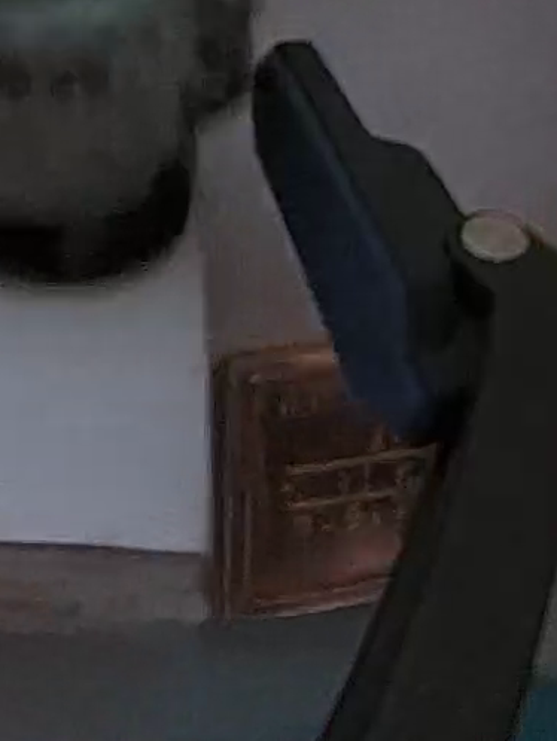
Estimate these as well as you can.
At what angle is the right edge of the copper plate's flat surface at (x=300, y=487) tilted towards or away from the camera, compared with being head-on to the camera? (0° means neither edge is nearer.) Away by 13 degrees.
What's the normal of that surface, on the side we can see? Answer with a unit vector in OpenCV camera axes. (0.20, -0.03, -0.98)
